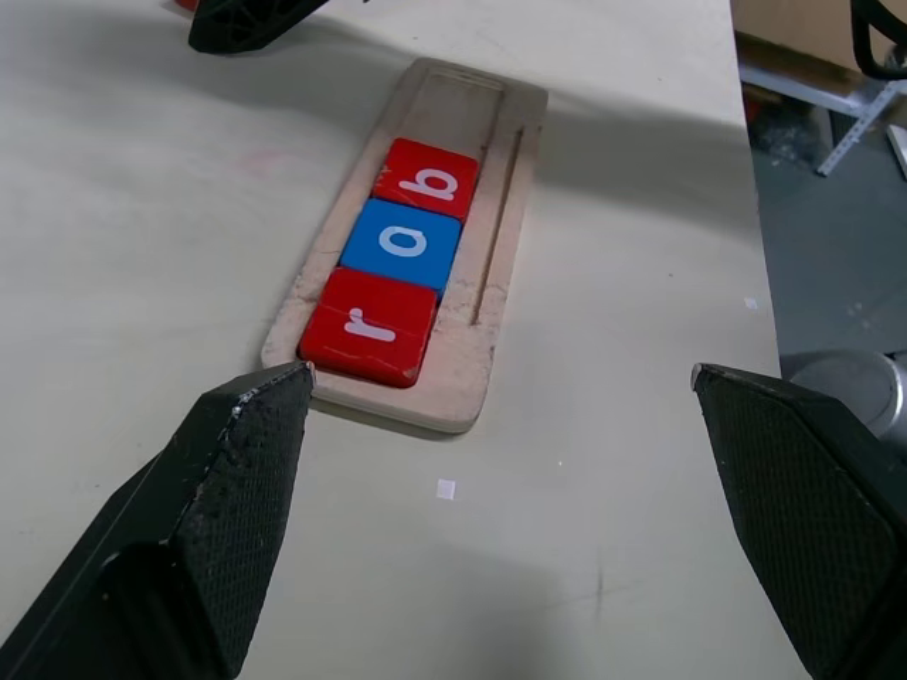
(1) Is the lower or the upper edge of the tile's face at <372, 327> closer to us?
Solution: the lower edge
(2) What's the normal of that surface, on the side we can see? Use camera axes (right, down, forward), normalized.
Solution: [0.18, -0.57, -0.80]
